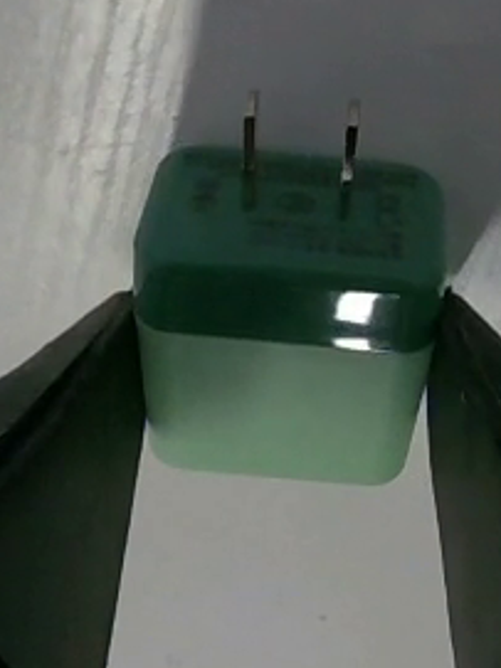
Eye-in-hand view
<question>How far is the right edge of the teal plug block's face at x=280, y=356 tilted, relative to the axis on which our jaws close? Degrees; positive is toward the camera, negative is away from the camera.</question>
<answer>2</answer>
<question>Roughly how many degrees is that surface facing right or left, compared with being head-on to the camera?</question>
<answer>6 degrees left.</answer>
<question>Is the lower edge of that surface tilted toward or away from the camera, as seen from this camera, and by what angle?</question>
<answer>45 degrees away from the camera.</answer>
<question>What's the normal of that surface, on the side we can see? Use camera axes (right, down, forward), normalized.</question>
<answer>x=-0.10, y=0.69, z=-0.72</answer>
